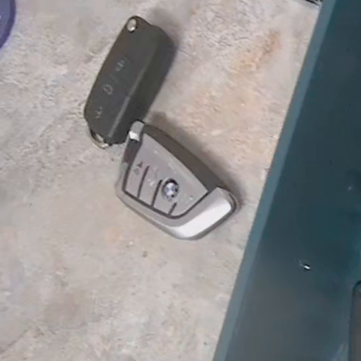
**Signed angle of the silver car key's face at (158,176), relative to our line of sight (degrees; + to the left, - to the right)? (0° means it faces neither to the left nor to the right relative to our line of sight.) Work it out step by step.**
Normal (right, down, forward): [-0.70, -0.11, -0.70]
Result: 47

